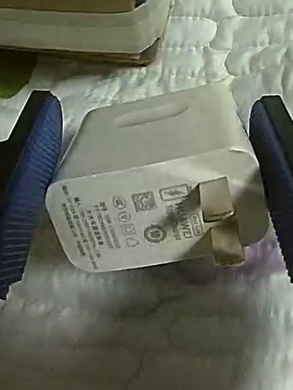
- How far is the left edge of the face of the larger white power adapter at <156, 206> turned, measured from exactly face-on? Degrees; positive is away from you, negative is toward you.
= 5
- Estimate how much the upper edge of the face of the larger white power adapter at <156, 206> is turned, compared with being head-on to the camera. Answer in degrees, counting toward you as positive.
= 24
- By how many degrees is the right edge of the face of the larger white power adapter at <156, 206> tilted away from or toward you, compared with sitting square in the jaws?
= 5° toward.
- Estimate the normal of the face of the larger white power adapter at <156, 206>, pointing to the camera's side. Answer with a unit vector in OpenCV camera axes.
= (-0.10, 0.38, -0.92)
